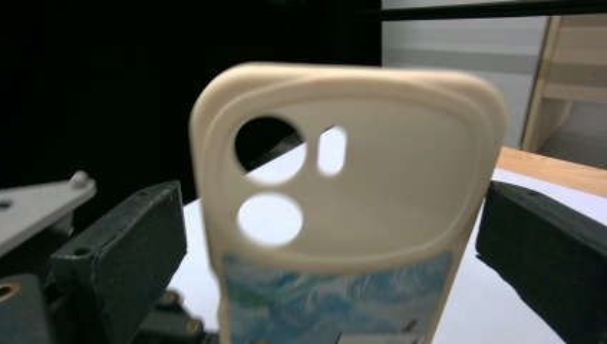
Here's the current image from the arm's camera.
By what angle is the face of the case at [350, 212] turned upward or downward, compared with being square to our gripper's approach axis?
8 degrees downward
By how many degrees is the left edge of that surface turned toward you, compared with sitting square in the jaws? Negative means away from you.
0
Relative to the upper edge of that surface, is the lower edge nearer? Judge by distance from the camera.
No
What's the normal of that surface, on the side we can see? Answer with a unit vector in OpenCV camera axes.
x=0.01, y=0.43, z=-0.90
